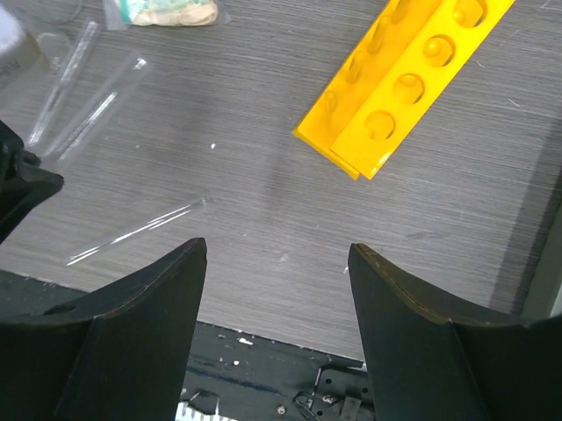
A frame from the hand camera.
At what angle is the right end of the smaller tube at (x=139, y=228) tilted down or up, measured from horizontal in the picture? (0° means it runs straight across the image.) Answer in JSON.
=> {"direction": "up", "degrees": 24}
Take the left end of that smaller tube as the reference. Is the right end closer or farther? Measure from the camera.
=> Closer.
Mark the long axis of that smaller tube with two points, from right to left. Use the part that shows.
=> (x=206, y=198) and (x=63, y=263)
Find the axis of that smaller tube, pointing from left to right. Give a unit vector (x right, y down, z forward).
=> [0.91, -0.39, -0.14]
